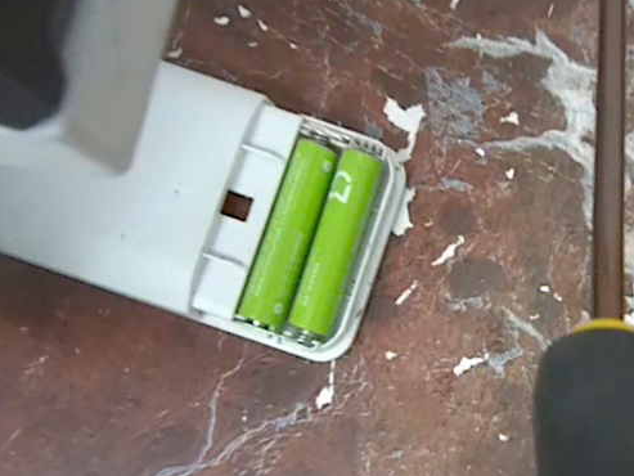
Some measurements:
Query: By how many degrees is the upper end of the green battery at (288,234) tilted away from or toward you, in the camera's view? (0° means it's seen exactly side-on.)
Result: 7° away from me.
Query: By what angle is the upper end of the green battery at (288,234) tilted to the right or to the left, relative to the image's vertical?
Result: 18° to the right.
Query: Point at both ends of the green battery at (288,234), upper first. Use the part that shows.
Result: (318,143) and (257,325)
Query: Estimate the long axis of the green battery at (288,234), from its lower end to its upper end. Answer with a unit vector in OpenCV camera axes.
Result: x=0.33, y=-0.94, z=0.13
